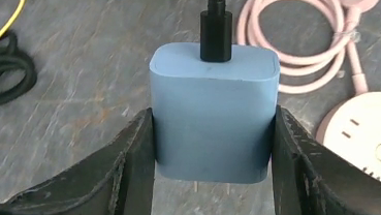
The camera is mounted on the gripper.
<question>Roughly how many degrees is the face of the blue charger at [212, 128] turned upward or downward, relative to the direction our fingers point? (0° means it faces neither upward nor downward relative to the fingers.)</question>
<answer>up by 25 deg</answer>
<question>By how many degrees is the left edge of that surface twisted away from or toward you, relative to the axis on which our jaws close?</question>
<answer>away by 3 deg</answer>
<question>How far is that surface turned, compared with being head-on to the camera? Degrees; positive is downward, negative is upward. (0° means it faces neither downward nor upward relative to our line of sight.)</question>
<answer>34</answer>
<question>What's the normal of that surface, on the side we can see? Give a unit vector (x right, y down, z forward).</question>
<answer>[-0.11, 0.52, -0.85]</answer>
